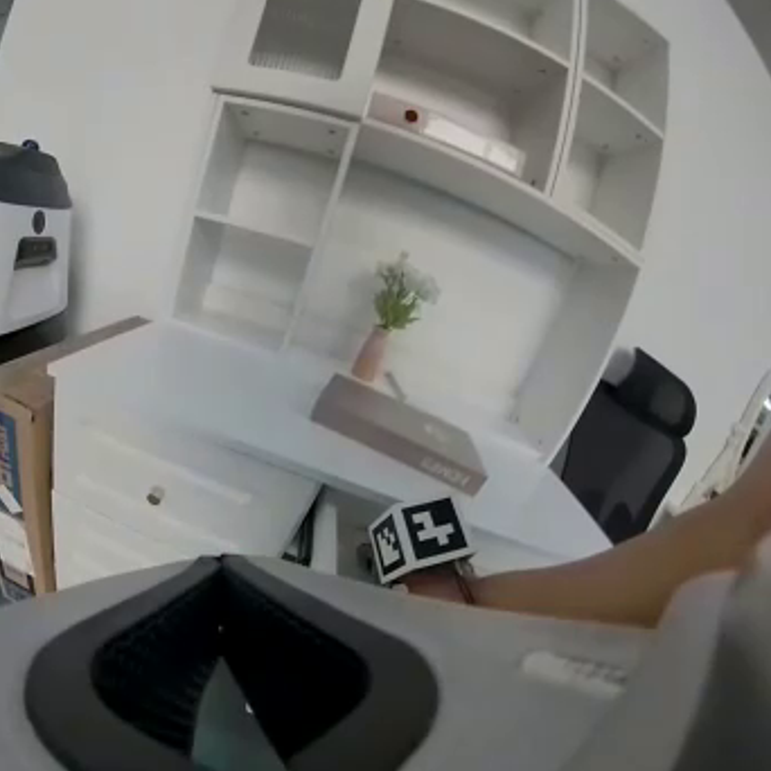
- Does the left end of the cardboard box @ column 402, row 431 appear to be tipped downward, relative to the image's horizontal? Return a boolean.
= false
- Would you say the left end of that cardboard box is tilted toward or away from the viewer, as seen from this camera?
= toward
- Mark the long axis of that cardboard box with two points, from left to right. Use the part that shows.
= column 320, row 394 and column 489, row 472
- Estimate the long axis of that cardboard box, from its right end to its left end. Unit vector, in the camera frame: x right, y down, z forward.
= [-0.91, -0.41, -0.08]
